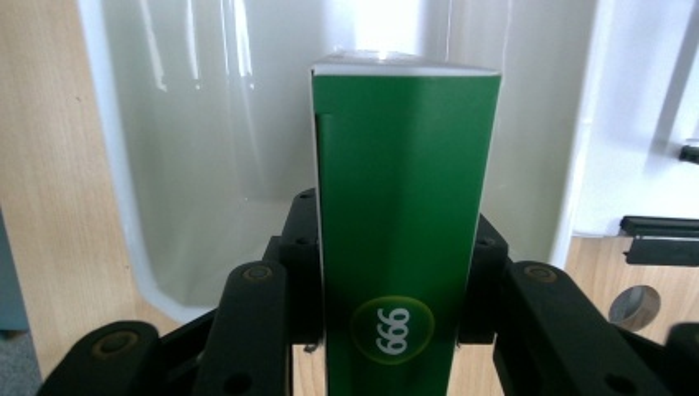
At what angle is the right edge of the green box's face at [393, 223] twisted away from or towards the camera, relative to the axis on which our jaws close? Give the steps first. Normal (right, down, forward): (0.00, 0.36, -0.93)
Line between the fingertips: (1.00, 0.01, 0.01)
Result: 0°
